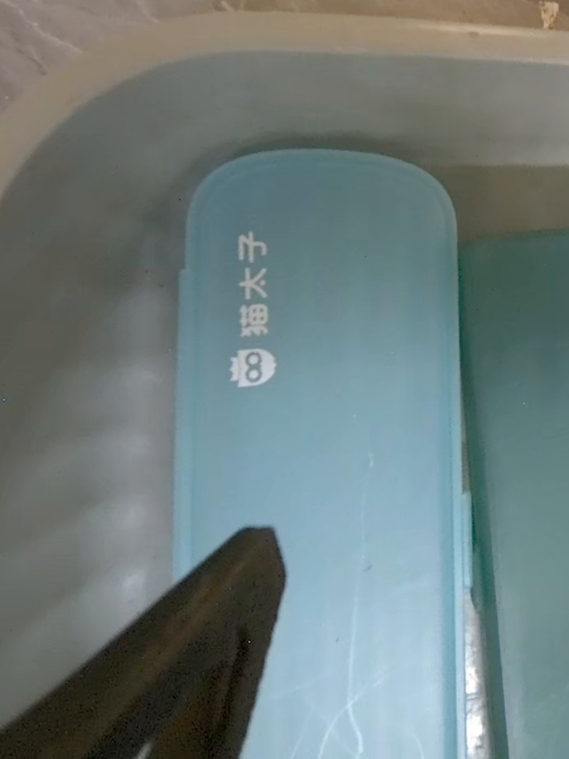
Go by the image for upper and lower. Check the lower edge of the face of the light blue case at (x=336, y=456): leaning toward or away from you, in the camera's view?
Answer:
away
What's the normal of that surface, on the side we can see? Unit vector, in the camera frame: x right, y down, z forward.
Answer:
[-0.12, 0.12, -0.99]
